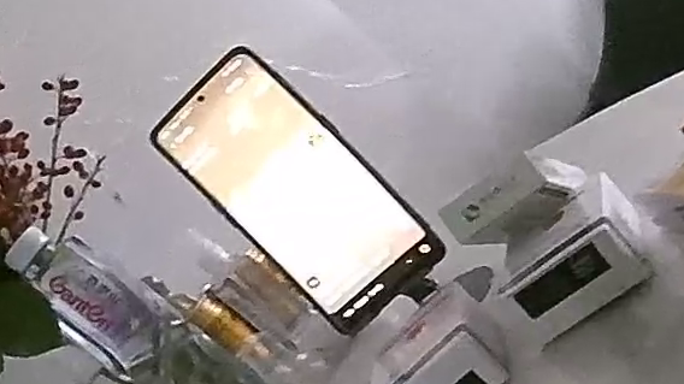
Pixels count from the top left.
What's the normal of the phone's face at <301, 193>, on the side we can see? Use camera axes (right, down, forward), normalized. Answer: x=-0.17, y=0.02, z=-0.99
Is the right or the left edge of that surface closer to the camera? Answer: The right edge.
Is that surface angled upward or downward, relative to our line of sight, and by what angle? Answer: 1 deg downward.
